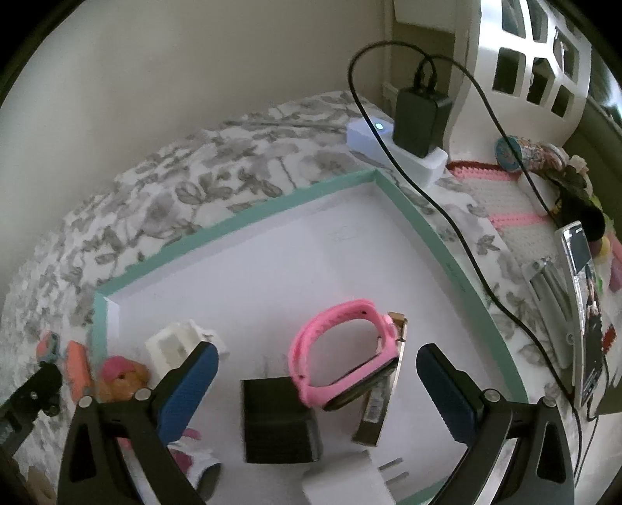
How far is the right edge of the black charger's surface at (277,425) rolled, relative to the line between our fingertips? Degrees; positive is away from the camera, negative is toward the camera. -6
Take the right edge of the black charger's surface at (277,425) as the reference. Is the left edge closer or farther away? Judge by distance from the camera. Farther away
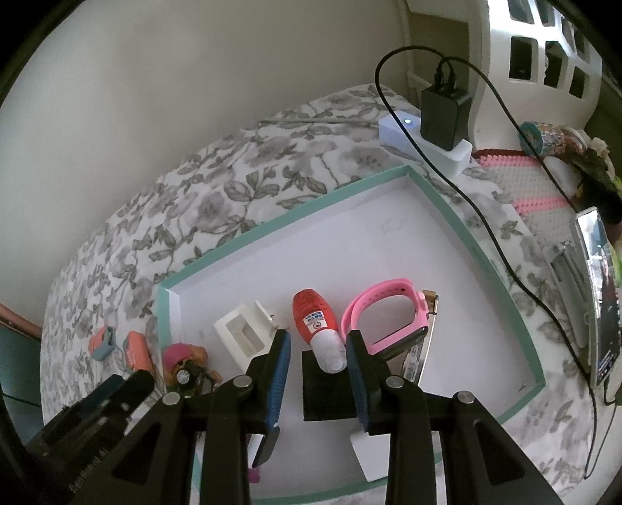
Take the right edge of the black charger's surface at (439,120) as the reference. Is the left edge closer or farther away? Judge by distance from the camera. Farther away
